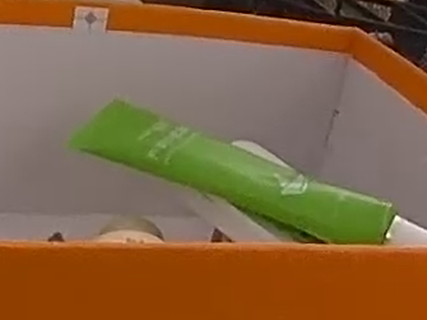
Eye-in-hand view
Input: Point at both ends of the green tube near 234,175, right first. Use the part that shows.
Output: 387,240 and 78,115
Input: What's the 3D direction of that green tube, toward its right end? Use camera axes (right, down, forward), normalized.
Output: x=0.86, y=0.31, z=-0.41
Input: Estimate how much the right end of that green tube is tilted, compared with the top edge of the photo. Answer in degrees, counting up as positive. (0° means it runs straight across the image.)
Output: -22
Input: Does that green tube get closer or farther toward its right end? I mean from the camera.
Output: Closer
